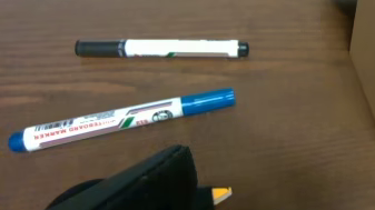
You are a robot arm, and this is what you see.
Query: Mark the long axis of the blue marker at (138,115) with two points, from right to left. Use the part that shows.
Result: (234,95) and (9,142)
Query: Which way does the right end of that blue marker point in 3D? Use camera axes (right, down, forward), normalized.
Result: x=0.98, y=-0.19, z=-0.05
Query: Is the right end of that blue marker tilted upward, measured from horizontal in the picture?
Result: yes
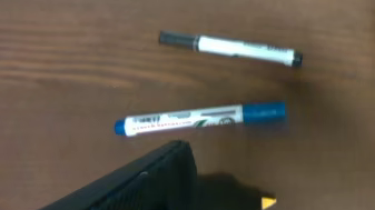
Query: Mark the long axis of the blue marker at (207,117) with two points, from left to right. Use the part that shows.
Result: (115,126) and (285,109)
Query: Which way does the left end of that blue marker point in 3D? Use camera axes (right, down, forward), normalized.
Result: x=-0.99, y=0.06, z=0.15
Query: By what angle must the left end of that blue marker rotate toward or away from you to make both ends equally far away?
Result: turn it 6° toward me
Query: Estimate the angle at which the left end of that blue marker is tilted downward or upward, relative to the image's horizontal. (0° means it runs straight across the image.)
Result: 6° down
